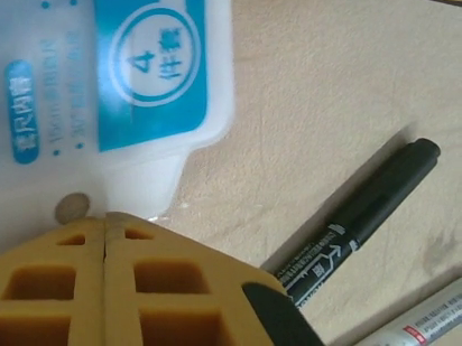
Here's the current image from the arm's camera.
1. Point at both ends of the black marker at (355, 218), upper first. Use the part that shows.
(431, 141) and (284, 291)
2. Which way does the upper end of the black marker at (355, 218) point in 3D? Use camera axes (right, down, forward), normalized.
x=0.69, y=-0.58, z=0.44
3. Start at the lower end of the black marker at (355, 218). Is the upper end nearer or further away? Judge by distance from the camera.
Further away
